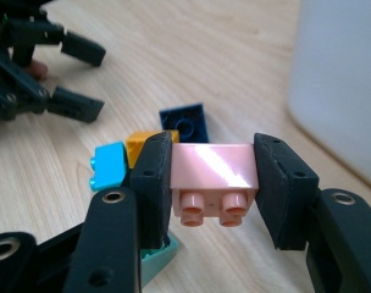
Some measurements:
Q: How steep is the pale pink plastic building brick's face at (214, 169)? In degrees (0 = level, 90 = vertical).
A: 10 degrees.
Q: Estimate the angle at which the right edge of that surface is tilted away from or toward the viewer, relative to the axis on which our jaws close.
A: 1 degree away.
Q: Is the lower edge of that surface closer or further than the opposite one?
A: Closer.
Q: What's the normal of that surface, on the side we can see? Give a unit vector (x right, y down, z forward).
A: [0.00, -0.51, -0.86]
